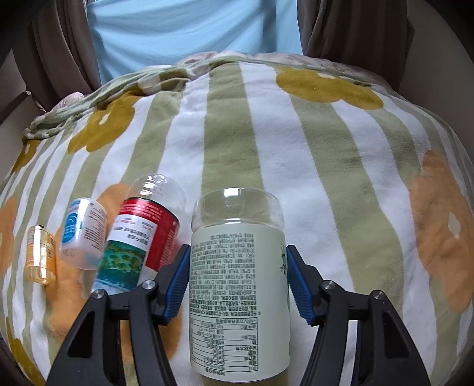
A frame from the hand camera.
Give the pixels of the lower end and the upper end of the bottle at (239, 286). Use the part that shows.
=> (238, 382) and (239, 187)
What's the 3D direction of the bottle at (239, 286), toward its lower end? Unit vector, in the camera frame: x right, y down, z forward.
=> x=-0.01, y=0.86, z=-0.51
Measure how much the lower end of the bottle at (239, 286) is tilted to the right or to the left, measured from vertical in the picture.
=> 0 degrees
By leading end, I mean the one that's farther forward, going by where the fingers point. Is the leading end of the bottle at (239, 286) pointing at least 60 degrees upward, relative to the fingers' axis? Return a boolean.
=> false
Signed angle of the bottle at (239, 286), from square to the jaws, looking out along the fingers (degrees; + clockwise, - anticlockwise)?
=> 1
